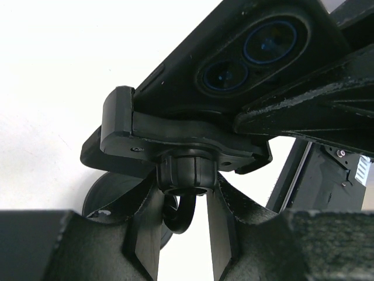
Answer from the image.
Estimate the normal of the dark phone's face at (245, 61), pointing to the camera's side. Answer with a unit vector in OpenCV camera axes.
[-0.02, 0.87, -0.50]
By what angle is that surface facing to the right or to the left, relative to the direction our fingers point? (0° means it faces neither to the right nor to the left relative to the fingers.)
Left by 1 deg
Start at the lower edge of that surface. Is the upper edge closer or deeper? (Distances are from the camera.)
Closer
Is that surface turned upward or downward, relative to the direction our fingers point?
Down
